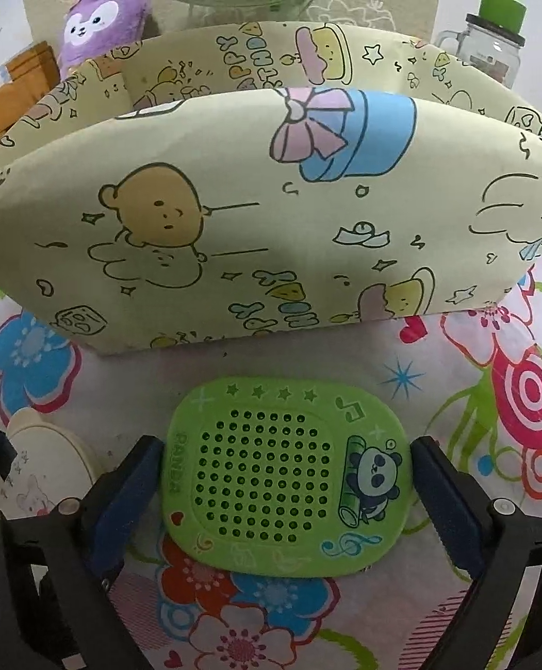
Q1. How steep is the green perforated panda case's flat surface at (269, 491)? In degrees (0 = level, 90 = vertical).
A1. 1 degree

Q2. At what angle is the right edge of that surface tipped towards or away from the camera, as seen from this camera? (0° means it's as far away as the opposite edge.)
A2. towards the camera by 3 degrees

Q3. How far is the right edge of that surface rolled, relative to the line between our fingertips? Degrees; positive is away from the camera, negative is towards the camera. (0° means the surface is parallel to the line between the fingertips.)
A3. 0

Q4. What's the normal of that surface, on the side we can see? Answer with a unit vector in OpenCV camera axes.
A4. (-0.05, -0.45, -0.89)

